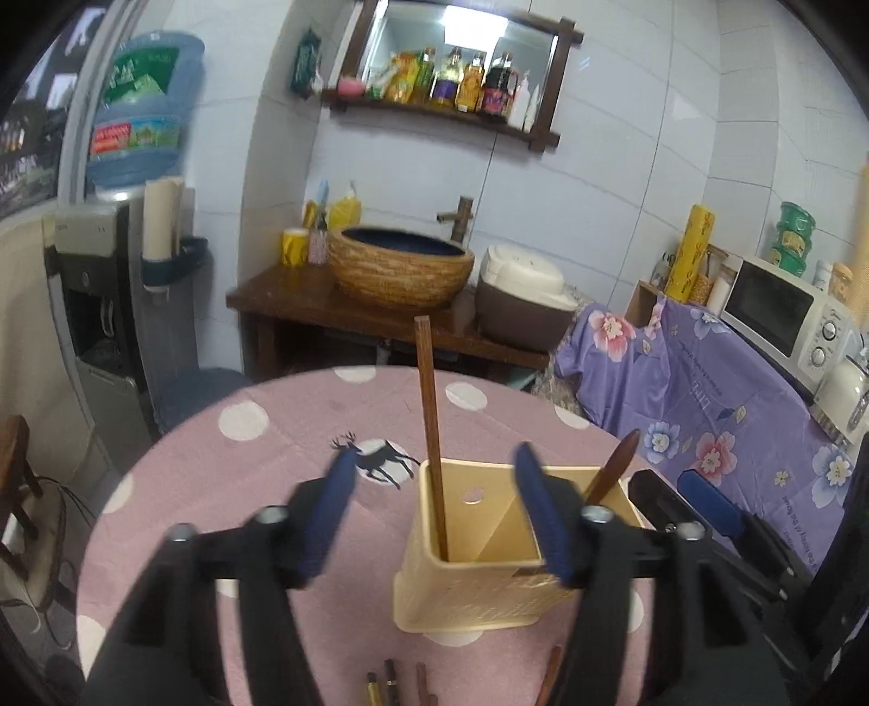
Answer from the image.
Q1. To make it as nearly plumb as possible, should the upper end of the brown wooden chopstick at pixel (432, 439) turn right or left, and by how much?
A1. Turn it right by 21 degrees.

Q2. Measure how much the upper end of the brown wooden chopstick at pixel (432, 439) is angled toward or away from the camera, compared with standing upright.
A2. Away by 16 degrees.

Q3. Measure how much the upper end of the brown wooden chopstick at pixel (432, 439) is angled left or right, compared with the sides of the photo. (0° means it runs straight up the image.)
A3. Left by 5 degrees.

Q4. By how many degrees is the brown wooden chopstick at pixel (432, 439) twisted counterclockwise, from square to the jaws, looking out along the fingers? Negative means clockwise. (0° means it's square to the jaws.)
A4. 5

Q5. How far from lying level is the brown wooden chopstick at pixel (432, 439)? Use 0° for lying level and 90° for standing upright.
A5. 65 degrees.

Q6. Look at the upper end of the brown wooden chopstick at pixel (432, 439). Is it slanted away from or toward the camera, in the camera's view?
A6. Toward.

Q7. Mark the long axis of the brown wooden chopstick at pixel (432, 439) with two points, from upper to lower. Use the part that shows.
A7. (421, 315) and (444, 561)

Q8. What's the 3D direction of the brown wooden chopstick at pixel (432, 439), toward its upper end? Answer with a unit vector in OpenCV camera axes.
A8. x=-0.08, y=-0.98, z=-0.16

